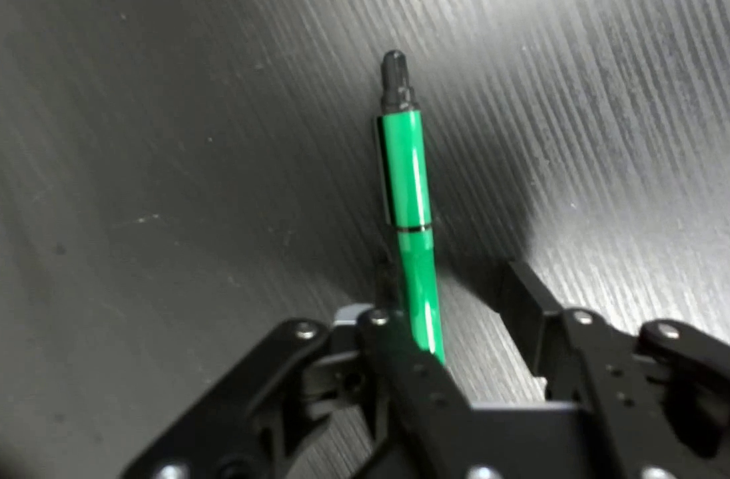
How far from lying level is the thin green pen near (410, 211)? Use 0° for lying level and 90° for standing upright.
3°
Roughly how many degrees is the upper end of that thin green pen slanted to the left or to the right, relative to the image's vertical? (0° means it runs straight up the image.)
7° left
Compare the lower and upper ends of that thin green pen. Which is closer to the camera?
Upper
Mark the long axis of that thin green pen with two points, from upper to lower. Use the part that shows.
(390, 51) and (429, 366)
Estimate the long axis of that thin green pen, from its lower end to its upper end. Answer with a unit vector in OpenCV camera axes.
[-0.14, -0.97, -0.19]
